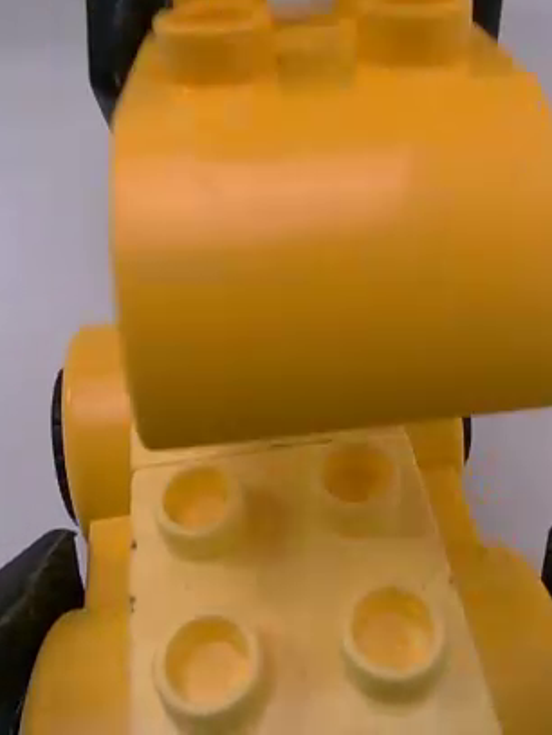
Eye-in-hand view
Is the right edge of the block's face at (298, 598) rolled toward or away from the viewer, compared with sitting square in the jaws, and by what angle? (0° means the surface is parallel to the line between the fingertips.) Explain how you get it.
Normal (right, down, forward): (-0.05, -0.59, -0.80)
Line between the fingertips: (1.00, -0.01, -0.06)
Result: 0°
